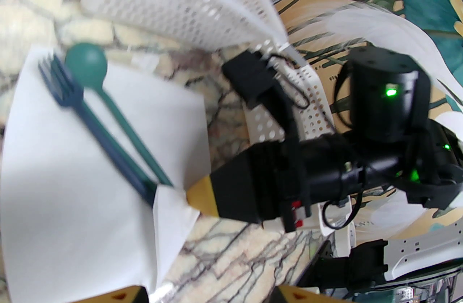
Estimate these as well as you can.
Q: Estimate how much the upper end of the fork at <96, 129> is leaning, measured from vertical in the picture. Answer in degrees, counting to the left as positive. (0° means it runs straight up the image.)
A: 39
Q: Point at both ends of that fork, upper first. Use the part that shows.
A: <44, 58> and <158, 200>
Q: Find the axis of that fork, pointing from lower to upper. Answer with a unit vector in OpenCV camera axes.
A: x=-0.53, y=-0.77, z=-0.37
